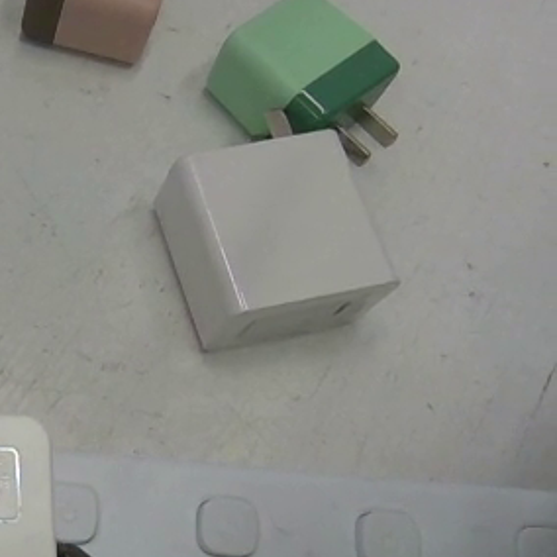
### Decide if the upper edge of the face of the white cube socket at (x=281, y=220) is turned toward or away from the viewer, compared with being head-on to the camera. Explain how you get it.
Normal (right, down, forward): (0.40, -0.45, -0.80)
Result: Away

